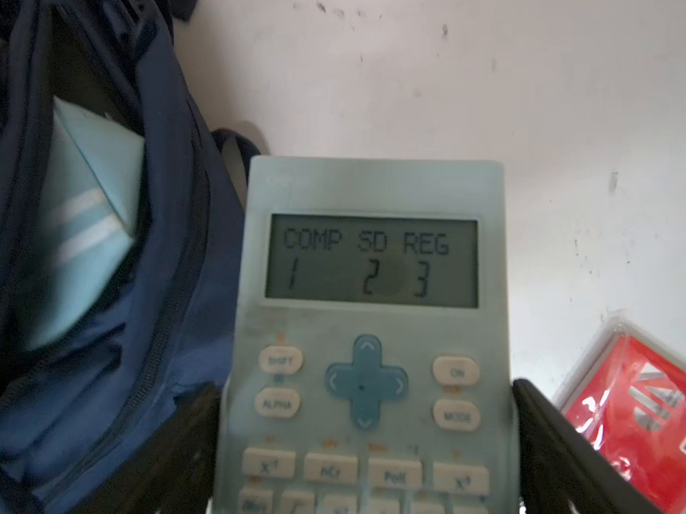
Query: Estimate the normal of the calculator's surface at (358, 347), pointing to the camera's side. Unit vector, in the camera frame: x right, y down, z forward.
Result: [-0.10, -0.05, -0.99]
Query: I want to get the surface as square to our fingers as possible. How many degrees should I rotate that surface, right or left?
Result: Turn it right by 3 deg
